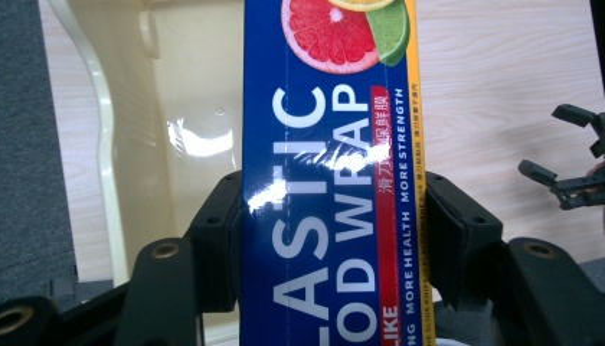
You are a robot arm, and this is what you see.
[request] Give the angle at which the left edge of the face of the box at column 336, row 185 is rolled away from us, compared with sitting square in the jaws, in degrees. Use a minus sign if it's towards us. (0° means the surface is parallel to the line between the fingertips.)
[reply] -2
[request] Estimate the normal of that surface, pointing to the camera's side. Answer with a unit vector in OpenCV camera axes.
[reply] x=0.05, y=-0.14, z=-0.99
